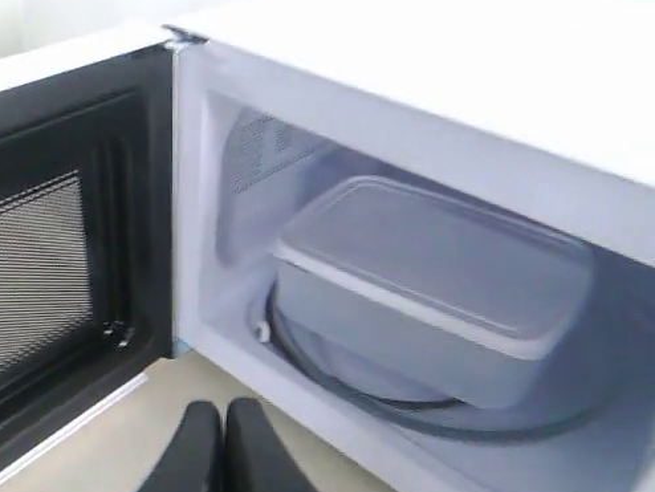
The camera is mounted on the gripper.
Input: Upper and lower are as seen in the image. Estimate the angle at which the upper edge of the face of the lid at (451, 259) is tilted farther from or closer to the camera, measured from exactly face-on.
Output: farther by 58 degrees
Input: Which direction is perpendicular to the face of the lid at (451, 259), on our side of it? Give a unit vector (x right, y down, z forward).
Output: (0.09, -0.85, -0.53)
